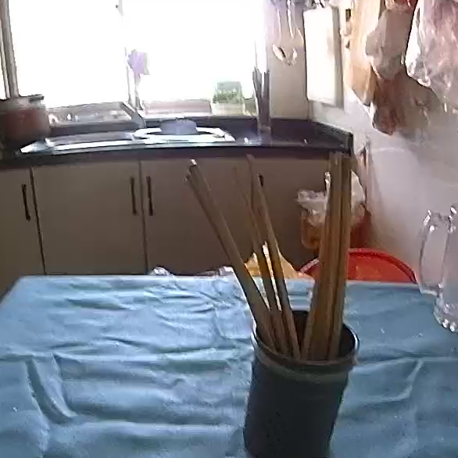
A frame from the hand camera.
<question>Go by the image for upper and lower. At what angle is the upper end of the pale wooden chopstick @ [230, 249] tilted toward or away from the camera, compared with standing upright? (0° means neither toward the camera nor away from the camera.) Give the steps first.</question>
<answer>Ends: upper [186, 163]; lower [271, 337]
Axis, lower to upper (right, down, forward): [-0.43, -0.88, -0.19]
Up: [0.04, -0.96, -0.29]
Result: 4° away from the camera</answer>
